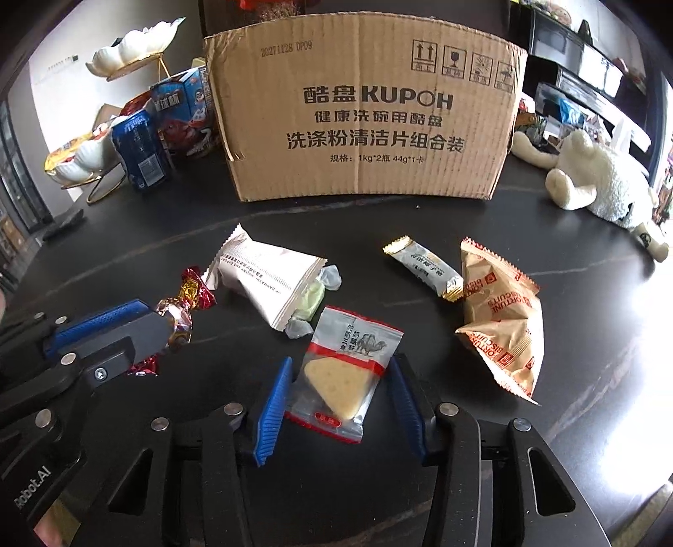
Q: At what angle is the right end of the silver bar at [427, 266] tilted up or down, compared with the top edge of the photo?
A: 39 deg down.
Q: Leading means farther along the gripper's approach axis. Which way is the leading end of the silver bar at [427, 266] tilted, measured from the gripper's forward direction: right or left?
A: Left.
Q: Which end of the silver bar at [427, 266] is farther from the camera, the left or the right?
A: The left end.
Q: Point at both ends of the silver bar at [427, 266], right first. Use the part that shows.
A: [462, 296] and [390, 237]
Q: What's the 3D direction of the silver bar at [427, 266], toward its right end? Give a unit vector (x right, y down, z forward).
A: (0.56, 0.58, -0.59)
